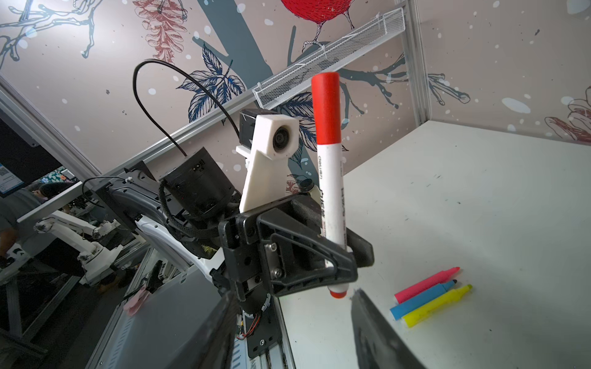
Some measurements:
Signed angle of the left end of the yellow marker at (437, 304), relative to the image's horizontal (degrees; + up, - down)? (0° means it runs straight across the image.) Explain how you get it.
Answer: Ends: left (405, 322); right (471, 285)
Result: -29
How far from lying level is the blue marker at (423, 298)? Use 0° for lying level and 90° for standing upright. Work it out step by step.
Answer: Ends: right (456, 280); left (392, 314)
Axis, left to right (right, down, forward): x=0.89, y=-0.45, z=-0.02
Up: x=-0.42, y=-0.77, z=-0.48
Result: 1 deg.
